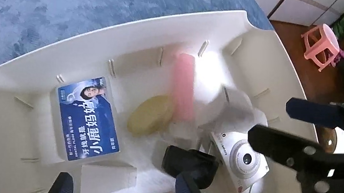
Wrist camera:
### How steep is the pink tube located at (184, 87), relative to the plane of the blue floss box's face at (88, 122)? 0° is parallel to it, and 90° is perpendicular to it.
4°

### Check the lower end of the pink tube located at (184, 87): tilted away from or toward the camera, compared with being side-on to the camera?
toward

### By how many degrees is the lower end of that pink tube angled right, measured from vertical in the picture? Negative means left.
0

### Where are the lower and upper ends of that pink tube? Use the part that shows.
(183, 120) and (183, 53)

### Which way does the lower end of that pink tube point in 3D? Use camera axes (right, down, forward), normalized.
[-0.04, 0.91, -0.40]

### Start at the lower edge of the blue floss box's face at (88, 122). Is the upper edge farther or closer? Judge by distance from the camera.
farther

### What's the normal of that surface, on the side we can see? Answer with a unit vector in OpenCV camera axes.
[0.20, -0.32, -0.92]

